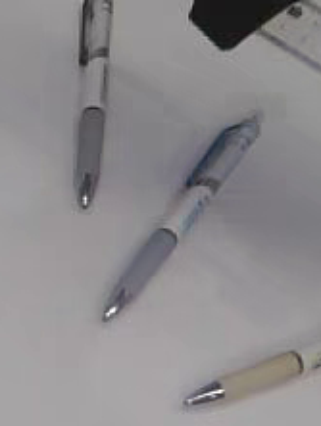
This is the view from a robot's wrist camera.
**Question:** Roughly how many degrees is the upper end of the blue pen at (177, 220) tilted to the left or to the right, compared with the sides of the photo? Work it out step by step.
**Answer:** Ends: upper (256, 111); lower (105, 320)
Result: right by 36 deg

